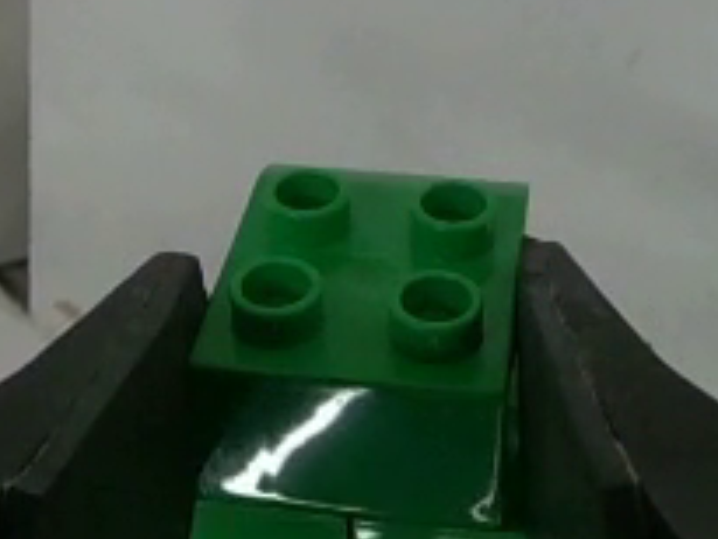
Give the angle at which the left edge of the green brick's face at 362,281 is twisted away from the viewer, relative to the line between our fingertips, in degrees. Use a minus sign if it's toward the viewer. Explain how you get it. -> Normal (right, down, forward): (-0.02, -0.76, -0.65)
Line between the fingertips: (1.00, -0.01, -0.04)
Result: -1
